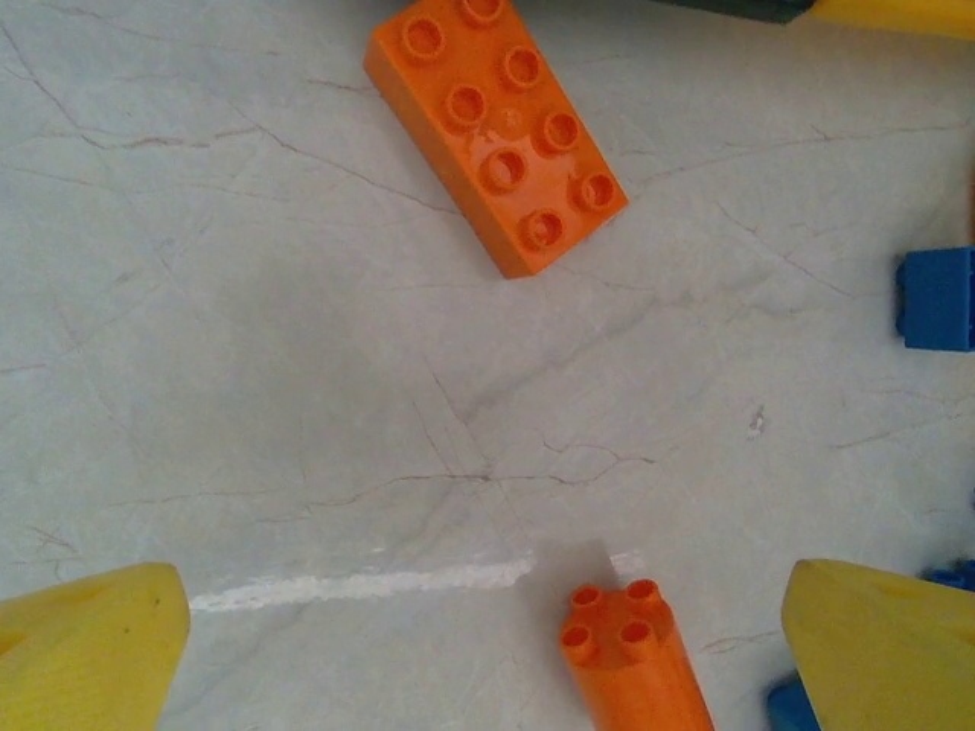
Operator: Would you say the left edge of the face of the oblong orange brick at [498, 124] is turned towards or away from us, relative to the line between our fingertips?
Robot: Towards
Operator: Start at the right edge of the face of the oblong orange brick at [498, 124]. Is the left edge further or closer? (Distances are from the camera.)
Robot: Closer
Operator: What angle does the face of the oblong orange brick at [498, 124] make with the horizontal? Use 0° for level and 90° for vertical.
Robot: 2 degrees
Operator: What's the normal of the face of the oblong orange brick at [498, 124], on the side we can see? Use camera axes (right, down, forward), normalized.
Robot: x=0.30, y=0.11, z=-0.95
